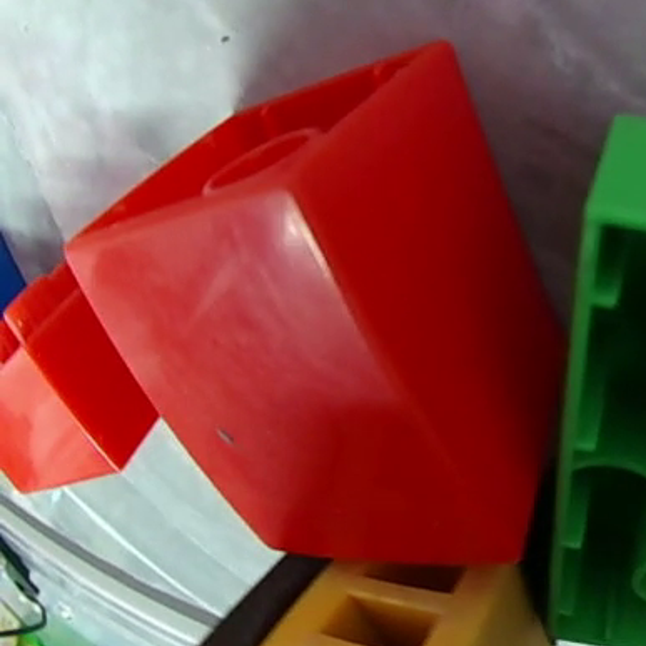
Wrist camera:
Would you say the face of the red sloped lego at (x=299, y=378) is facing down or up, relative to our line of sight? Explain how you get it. Normal (right, down, forward): (-0.41, 0.58, -0.70)
Result: down
